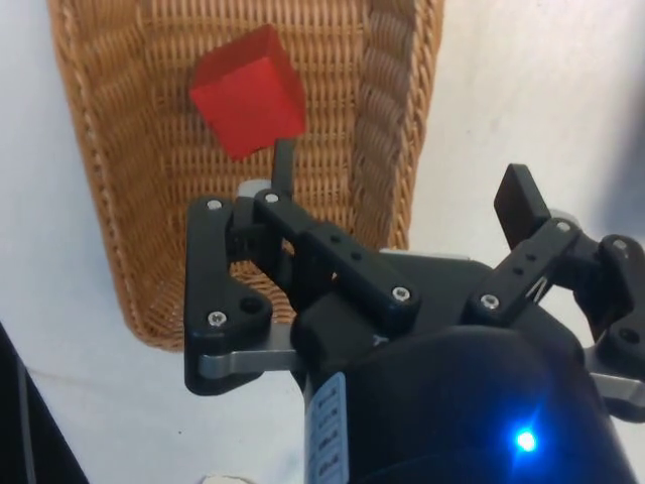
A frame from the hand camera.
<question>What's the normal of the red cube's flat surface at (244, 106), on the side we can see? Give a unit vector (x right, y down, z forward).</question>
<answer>[-0.03, 0.62, -0.78]</answer>
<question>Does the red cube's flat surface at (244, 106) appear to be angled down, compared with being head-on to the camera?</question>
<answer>yep</answer>
